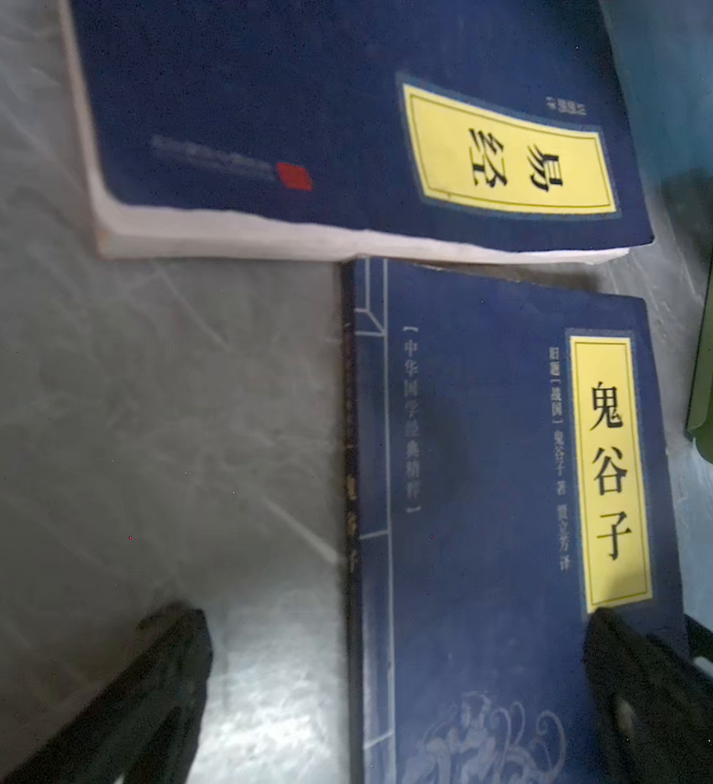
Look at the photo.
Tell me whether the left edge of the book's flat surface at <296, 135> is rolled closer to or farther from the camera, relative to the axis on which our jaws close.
closer
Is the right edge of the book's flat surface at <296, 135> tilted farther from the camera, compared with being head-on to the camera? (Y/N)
Y
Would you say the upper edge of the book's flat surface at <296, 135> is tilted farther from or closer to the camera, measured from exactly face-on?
farther
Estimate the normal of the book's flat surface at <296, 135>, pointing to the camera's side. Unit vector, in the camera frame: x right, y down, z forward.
(0.56, -0.14, -0.82)
